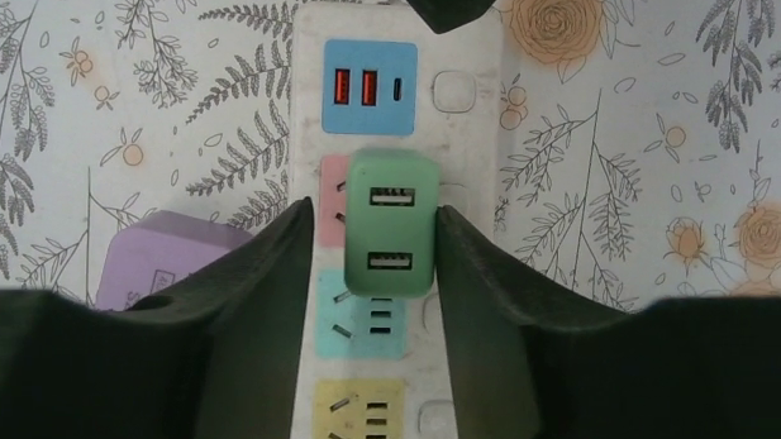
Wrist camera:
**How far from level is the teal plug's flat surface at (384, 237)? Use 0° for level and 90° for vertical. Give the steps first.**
Normal (right, down, forward): [0.01, 0.26, -0.97]
Up: [0.10, 0.18, -0.98]
Result: 7 degrees

